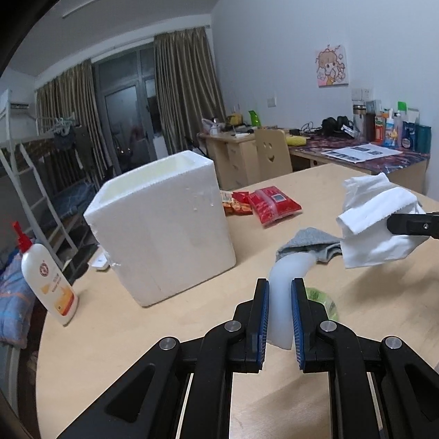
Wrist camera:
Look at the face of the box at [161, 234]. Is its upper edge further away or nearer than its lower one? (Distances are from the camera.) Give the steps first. Normal (right, down, forward): [0.34, 0.37, -0.87]
Result: Nearer
